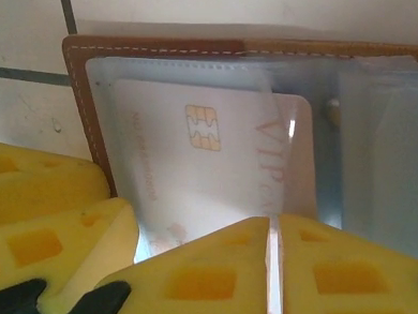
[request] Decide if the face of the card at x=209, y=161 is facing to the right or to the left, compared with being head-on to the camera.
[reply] To the left
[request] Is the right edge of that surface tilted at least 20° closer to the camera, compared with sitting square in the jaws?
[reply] Yep
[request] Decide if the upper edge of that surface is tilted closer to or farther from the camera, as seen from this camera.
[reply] Closer to the camera
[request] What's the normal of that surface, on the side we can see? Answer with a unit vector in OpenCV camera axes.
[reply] x=-0.58, y=0.43, z=-0.69
